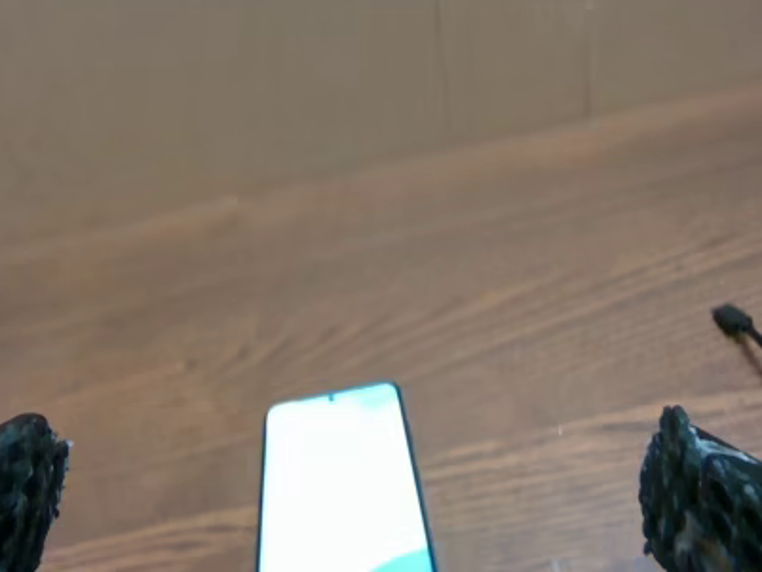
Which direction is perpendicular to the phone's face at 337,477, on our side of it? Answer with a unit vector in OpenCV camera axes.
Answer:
x=-0.17, y=-0.80, z=-0.57
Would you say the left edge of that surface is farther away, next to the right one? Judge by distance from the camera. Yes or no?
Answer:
Yes
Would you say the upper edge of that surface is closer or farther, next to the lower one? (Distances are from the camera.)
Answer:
Farther
